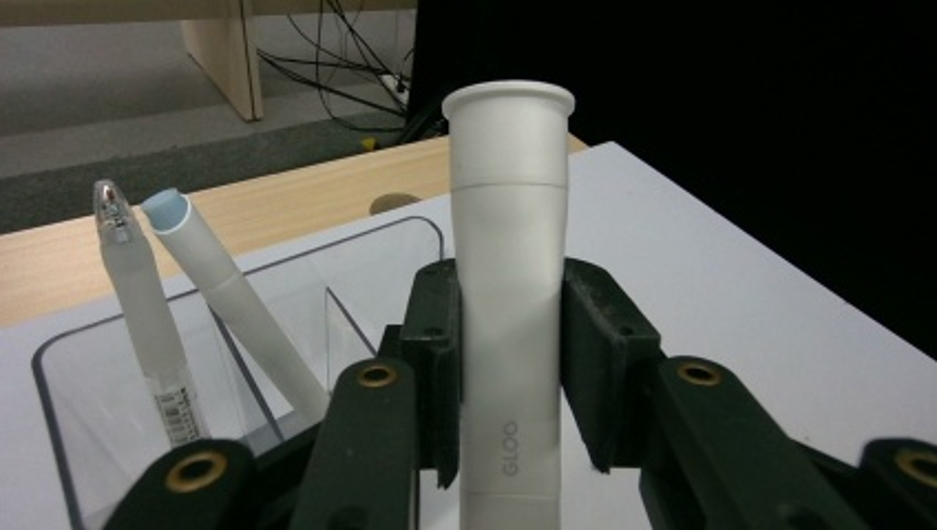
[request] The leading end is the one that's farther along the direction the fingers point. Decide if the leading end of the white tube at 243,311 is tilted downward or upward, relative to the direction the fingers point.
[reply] Downward
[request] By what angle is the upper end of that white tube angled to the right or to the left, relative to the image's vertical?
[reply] 37° to the left
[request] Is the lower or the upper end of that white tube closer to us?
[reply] The upper end
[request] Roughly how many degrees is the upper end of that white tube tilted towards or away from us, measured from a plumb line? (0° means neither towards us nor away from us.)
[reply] 21° away from us
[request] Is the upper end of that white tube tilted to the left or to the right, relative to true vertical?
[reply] To the left
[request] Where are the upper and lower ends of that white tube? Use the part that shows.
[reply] 155,195 and 324,416
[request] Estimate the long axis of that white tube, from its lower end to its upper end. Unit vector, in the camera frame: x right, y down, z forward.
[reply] [-0.29, -0.78, -0.56]
